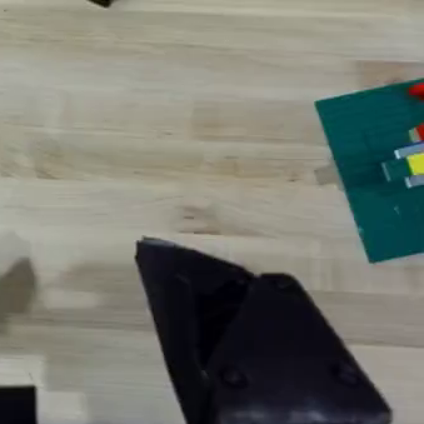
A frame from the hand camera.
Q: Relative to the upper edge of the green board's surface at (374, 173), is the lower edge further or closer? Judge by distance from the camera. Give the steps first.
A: Normal (right, down, forward): [0.29, -0.19, -0.94]
Result: closer
